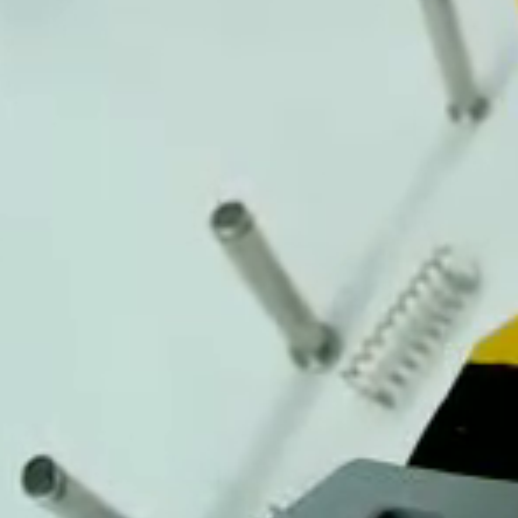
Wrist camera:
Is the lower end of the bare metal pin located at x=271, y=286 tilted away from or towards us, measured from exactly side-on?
Away
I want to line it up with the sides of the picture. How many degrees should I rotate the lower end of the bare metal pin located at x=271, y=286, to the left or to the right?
Turn it left by 34 deg
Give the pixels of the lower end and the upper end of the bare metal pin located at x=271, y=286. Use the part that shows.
x=327, y=364 and x=220, y=205
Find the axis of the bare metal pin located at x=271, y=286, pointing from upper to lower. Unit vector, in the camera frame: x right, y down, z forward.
(0.40, 0.63, 0.66)
